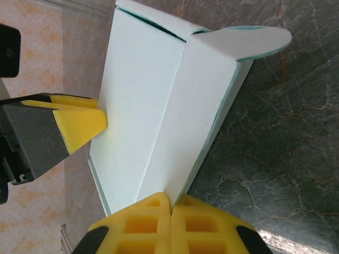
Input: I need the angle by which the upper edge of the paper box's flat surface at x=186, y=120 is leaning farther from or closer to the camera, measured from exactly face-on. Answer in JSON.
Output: {"direction": "farther", "degrees": 4}
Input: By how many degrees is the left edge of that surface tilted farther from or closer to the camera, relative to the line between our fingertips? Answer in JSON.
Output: {"direction": "farther", "degrees": 59}
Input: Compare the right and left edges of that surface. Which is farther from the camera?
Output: Left
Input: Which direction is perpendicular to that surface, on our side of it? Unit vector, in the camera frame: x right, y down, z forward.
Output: (-0.86, -0.02, -0.51)
